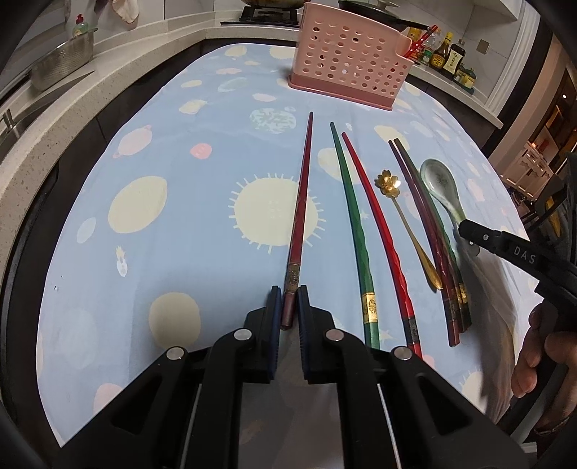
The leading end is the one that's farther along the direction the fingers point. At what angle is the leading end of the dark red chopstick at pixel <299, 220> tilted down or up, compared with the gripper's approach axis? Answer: 42 degrees up
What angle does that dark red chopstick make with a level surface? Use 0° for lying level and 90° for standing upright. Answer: 1 degree
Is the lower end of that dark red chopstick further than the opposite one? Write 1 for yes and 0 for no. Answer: 0
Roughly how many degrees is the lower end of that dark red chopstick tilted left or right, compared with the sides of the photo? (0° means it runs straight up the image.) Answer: 7 degrees left
